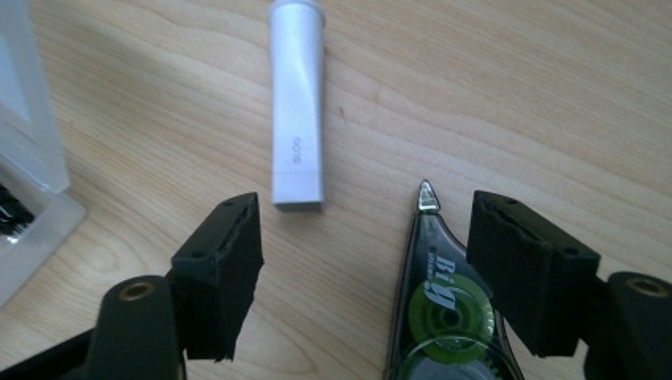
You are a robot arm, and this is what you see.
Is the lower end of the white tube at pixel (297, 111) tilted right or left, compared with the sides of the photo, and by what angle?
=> Right by 1 degree.
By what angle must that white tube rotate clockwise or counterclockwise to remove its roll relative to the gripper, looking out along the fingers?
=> Turn it clockwise by 3 degrees.
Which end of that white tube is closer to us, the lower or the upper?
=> The lower end.
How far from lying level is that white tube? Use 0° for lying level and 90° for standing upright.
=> 1 degree.
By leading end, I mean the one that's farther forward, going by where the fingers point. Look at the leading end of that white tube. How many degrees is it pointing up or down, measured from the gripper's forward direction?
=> Up by 59 degrees.
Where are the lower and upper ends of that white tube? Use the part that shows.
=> (299, 209) and (295, 0)
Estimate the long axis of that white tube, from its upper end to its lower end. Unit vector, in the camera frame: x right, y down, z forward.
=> x=0.05, y=0.97, z=-0.25
